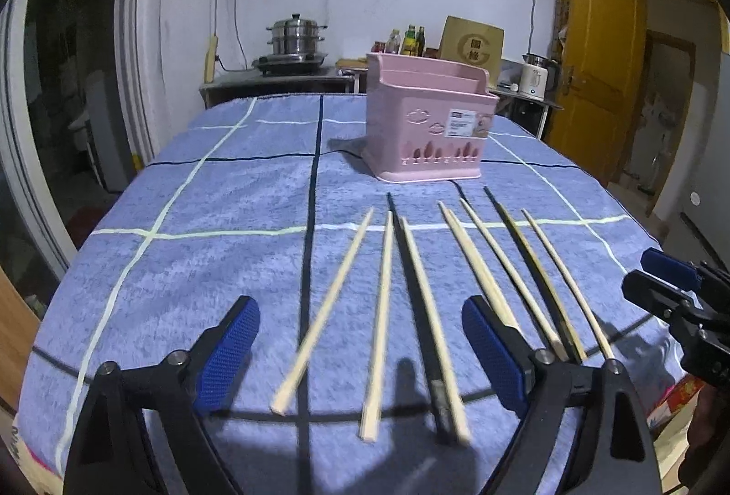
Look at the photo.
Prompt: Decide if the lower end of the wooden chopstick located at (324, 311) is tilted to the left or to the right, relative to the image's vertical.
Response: Left.

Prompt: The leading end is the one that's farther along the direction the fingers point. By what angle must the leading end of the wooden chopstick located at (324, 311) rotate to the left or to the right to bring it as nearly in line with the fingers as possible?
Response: Turn it 17° left.

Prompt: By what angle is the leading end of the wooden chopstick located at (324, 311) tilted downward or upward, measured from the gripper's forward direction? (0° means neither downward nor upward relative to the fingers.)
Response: 21° up.

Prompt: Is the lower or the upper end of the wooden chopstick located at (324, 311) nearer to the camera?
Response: Lower.

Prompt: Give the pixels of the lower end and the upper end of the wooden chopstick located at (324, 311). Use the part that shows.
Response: (276, 414) and (372, 207)

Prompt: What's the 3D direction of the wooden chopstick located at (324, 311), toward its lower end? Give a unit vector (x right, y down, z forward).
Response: [-0.27, 0.64, -0.72]

